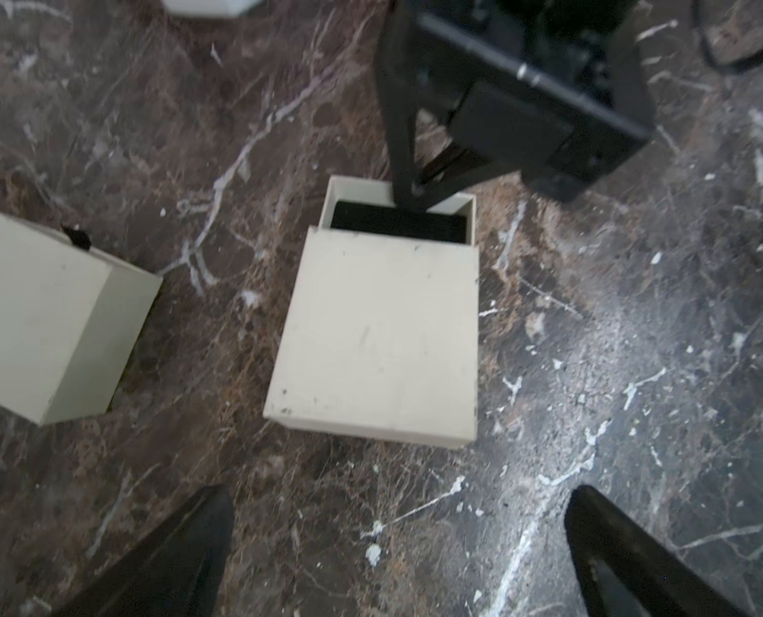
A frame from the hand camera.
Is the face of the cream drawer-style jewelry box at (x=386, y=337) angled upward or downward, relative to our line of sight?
Upward.
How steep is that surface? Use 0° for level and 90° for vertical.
17°.
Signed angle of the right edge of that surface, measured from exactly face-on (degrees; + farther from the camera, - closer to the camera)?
0
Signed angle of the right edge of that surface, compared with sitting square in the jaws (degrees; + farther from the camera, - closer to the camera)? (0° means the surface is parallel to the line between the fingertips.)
1
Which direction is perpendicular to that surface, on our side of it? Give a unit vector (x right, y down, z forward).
x=-0.02, y=-0.39, z=-0.92
